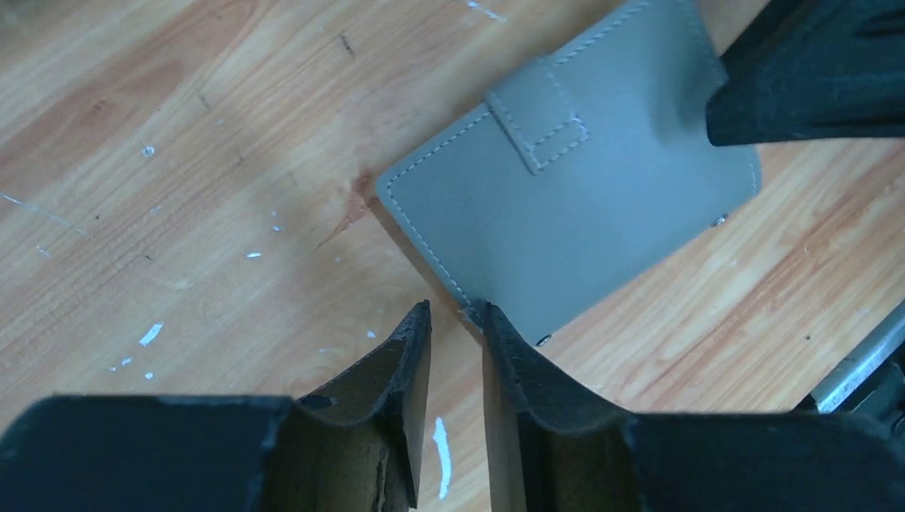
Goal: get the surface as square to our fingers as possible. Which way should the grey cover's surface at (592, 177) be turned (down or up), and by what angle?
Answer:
Turn it 39° down.
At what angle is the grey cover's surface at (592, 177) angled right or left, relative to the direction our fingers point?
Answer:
7° right.
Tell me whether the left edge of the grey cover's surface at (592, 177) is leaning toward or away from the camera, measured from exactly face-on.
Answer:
Toward.
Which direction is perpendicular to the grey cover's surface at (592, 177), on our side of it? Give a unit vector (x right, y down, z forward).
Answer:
(0.09, 0.21, -0.97)
